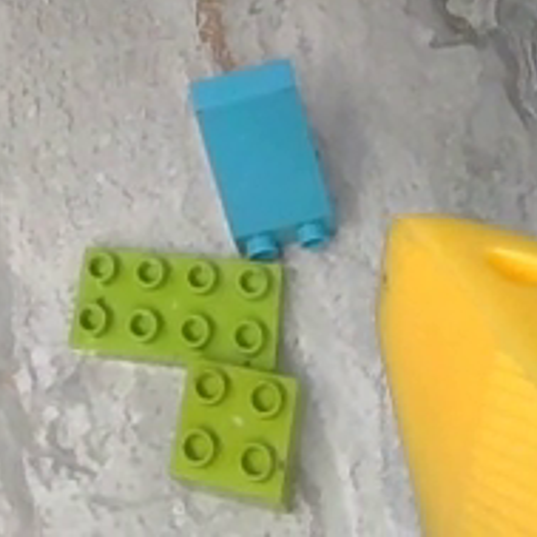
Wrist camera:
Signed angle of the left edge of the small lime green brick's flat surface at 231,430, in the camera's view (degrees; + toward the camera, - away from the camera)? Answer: -9
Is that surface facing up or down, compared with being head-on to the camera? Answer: Up.
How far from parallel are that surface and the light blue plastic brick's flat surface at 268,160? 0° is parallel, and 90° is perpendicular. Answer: 46°.
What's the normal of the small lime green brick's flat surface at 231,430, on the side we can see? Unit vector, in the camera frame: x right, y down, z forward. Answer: [-0.13, -0.28, -0.95]
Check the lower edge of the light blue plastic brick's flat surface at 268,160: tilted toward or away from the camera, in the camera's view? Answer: Away.
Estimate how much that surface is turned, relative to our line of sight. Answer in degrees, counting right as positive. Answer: 1
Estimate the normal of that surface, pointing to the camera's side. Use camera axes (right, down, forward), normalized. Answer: [0.02, 0.48, -0.88]
